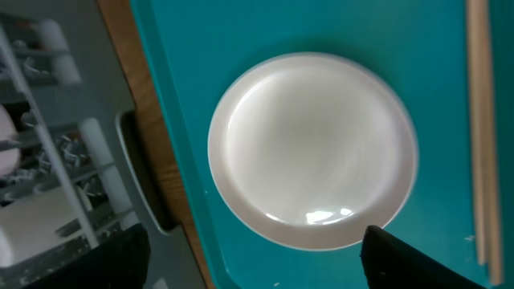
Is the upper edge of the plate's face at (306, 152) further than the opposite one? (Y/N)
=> N
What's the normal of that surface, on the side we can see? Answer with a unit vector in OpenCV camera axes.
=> [-0.29, 0.27, -0.92]
